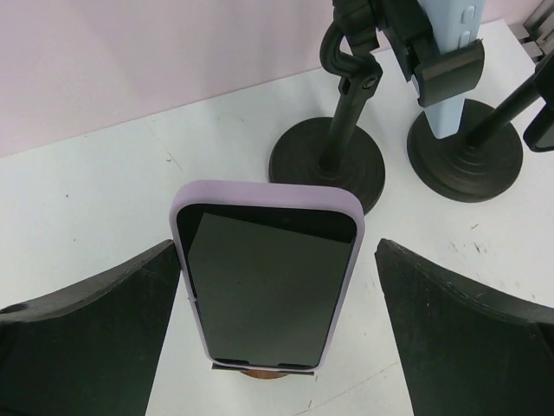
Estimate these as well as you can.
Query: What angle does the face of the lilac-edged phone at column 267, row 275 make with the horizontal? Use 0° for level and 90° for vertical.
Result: 62 deg
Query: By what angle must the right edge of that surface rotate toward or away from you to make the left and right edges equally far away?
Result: turn it 5 deg away from me
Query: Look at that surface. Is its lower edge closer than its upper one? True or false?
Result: false
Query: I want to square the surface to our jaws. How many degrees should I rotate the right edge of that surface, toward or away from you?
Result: turn it 1 deg away from me
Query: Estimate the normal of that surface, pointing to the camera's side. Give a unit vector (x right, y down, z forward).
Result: (-0.03, 0.68, -0.73)
